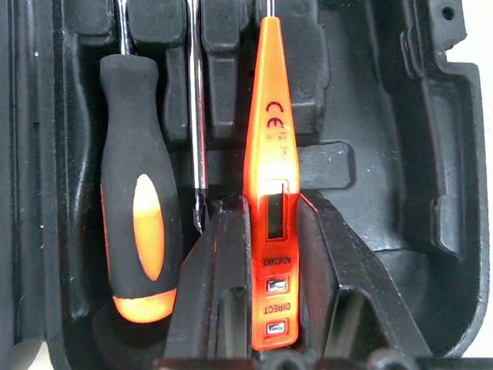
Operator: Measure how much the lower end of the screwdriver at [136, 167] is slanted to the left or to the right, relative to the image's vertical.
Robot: To the right by 5 degrees.
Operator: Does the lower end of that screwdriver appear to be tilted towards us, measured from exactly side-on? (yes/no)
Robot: Yes.
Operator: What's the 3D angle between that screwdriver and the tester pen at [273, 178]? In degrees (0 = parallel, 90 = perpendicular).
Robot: 8 degrees.
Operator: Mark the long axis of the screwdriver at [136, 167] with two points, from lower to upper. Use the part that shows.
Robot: [149, 321] and [124, 0]
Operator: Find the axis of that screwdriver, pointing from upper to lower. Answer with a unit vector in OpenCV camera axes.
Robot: x=0.12, y=0.98, z=-0.12
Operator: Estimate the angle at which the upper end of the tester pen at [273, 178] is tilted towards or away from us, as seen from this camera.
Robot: Away from us by 4 degrees.
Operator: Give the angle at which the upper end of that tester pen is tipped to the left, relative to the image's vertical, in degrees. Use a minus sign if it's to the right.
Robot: 2
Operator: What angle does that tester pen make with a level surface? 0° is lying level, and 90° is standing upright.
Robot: 3 degrees.
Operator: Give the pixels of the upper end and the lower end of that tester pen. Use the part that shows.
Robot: [267, 0] and [278, 352]
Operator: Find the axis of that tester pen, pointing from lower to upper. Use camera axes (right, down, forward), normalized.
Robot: x=-0.03, y=-1.00, z=0.04
